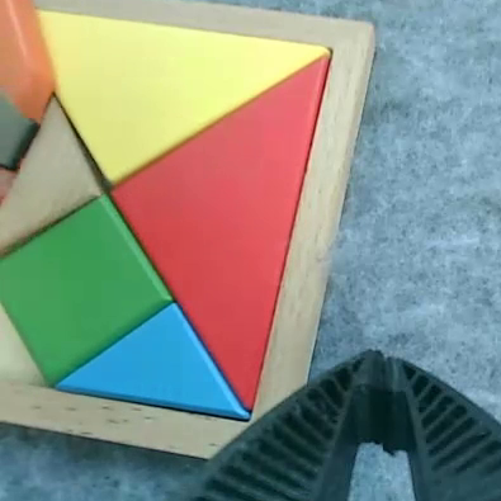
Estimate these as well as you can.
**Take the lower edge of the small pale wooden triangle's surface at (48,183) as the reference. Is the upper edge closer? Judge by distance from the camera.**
no

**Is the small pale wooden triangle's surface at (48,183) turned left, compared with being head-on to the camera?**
yes

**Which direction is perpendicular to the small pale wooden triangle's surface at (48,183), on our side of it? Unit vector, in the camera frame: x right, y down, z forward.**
[-0.32, -0.26, -0.91]

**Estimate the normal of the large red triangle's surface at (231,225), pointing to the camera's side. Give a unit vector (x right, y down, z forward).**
[-0.28, -0.25, -0.93]

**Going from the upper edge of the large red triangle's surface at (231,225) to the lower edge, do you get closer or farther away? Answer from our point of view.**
closer

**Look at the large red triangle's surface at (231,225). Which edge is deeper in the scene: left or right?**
the left edge

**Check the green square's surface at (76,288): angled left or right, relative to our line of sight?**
left

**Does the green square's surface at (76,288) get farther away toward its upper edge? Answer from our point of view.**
yes

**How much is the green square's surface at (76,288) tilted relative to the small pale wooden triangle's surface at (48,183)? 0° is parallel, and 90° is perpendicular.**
1°

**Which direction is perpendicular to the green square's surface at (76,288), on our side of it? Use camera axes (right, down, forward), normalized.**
[-0.30, -0.26, -0.92]

